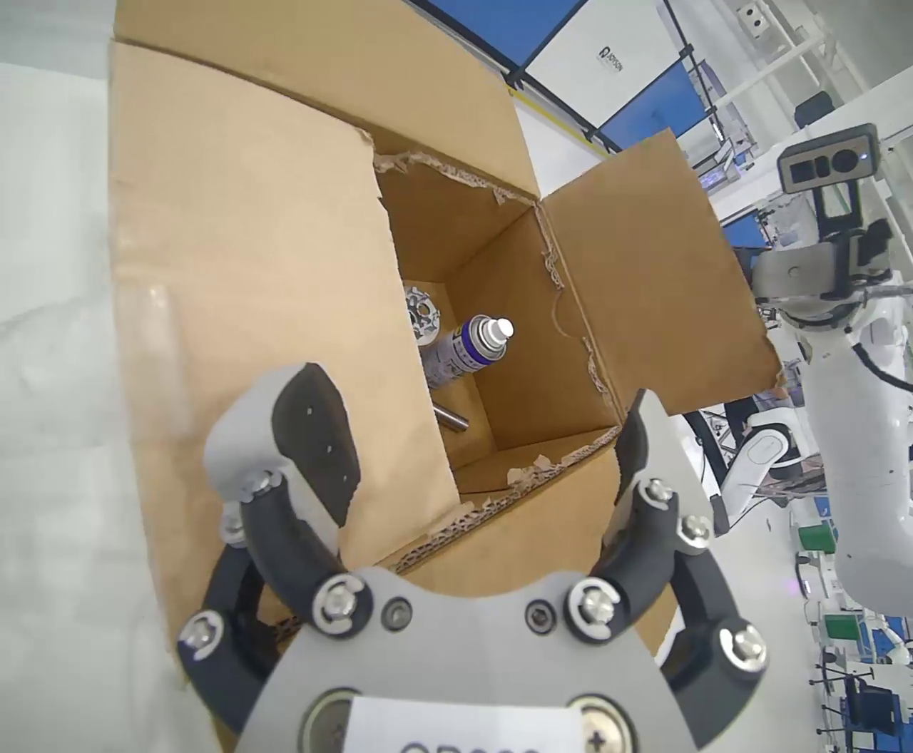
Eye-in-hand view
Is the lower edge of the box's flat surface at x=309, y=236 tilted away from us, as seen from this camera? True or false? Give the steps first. Normal (right, down, forward): (0.67, -0.24, -0.70)
Result: False
